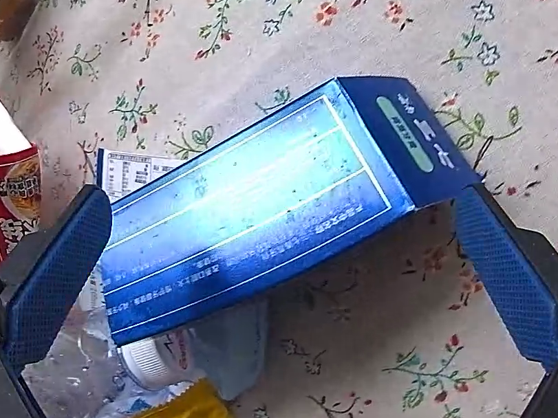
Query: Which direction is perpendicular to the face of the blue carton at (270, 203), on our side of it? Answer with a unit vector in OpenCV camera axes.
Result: [-0.33, -0.25, -0.91]
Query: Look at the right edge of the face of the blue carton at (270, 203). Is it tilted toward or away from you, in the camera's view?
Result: toward me
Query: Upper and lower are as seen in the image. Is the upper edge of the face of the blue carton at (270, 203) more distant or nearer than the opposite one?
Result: more distant
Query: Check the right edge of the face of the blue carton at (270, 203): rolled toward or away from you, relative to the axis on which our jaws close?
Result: toward me
